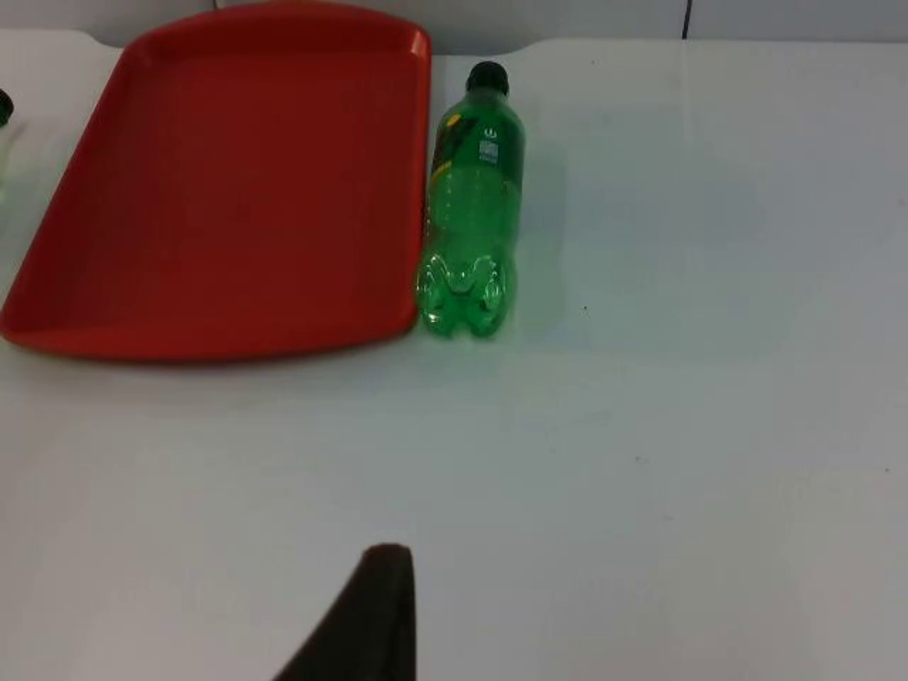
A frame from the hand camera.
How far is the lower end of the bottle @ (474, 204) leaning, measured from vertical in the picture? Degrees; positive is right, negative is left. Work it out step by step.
Ends: lower (461, 336); upper (489, 61)
Result: -6
